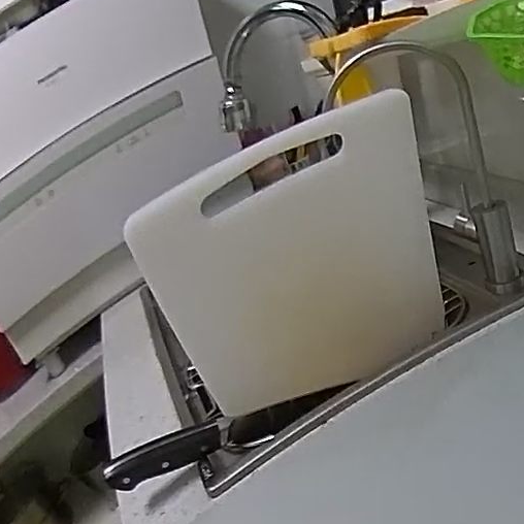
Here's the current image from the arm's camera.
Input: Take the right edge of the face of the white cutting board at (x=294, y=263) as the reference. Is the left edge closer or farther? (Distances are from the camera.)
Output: closer
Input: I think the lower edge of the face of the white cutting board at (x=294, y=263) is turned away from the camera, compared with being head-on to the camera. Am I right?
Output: yes
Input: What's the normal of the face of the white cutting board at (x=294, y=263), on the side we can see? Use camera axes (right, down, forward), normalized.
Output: x=0.28, y=0.32, z=-0.90
